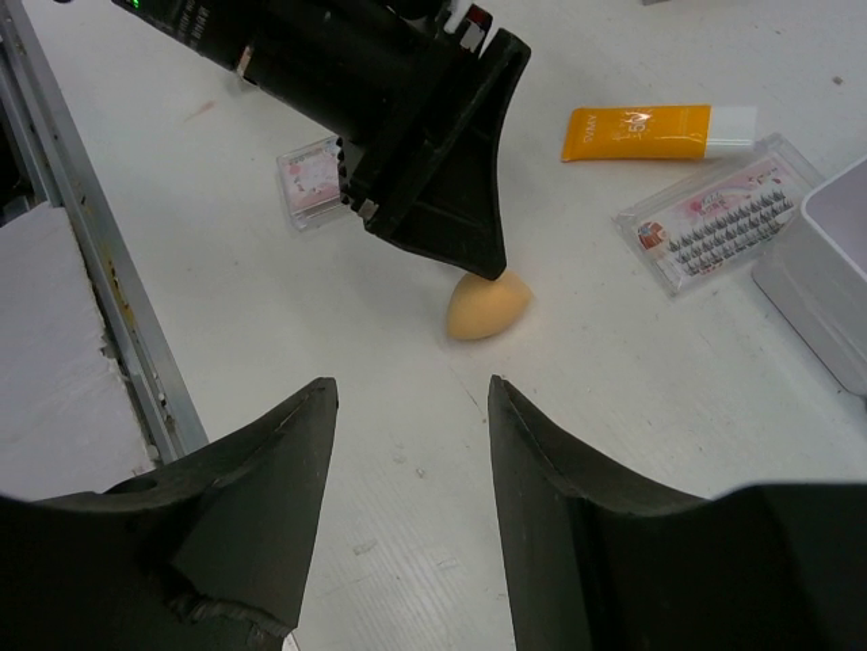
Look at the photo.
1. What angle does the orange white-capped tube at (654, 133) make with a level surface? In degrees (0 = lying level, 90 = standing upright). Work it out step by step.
Ends: left (564, 135); right (756, 131)
Axis, right to left (right, down, forward): (-0.91, -0.11, 0.41)
Up: (-0.17, -0.36, -0.92)
Result: 10°
